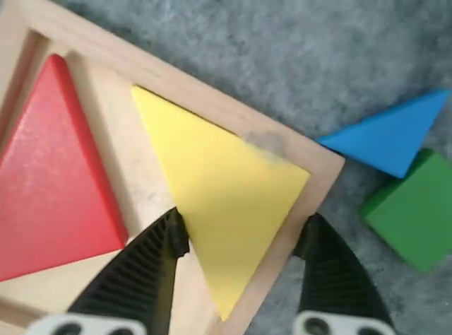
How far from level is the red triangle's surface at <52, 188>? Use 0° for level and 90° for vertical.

2 deg

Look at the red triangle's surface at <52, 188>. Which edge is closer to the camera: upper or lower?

Upper

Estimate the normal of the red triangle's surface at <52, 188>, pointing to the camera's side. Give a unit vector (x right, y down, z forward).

[0.02, 0.26, -0.97]

